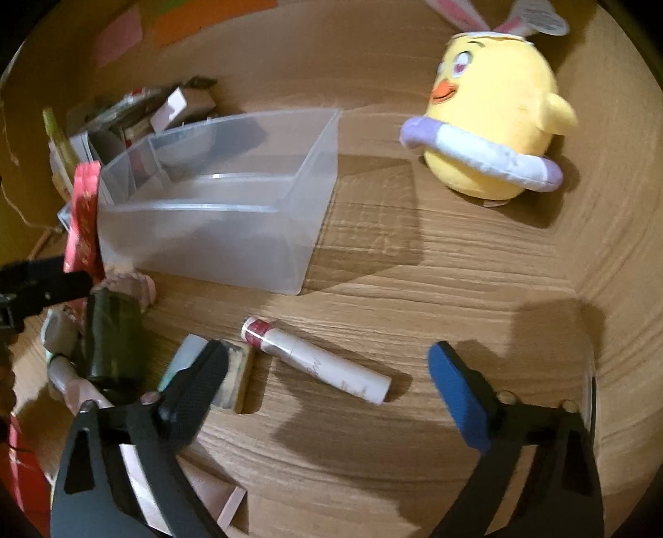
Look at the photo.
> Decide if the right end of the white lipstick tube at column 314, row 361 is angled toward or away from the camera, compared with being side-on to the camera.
Toward.
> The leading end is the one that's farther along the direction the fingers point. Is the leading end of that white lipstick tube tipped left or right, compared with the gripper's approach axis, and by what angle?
Left by 65°.
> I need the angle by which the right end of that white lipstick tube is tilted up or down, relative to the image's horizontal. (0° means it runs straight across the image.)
Down by 26°.
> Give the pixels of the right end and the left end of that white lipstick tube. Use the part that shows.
column 386, row 394 and column 244, row 324
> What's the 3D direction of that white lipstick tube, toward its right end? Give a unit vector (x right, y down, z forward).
(0.89, 0.33, -0.32)
